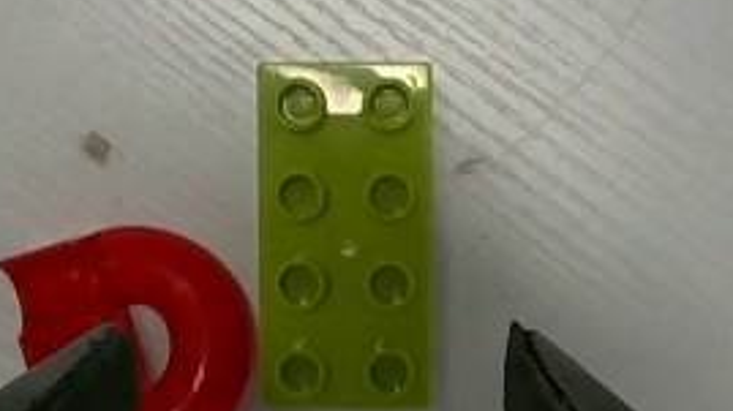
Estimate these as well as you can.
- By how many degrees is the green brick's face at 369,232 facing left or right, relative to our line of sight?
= 0°
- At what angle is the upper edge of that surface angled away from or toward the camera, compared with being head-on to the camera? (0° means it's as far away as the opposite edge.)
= toward the camera by 6°
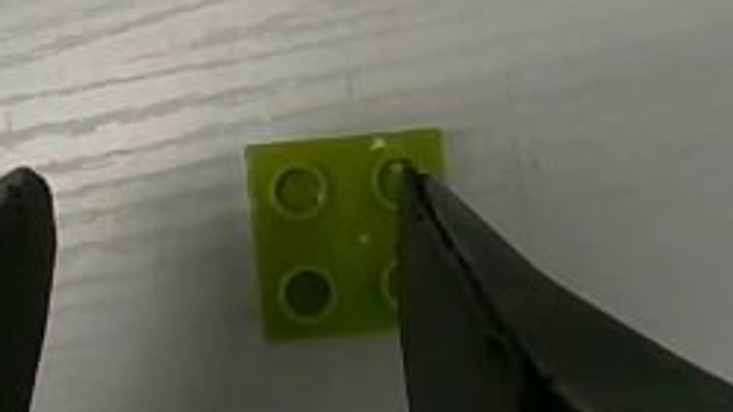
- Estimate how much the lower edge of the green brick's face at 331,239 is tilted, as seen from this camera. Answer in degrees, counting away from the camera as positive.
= 4
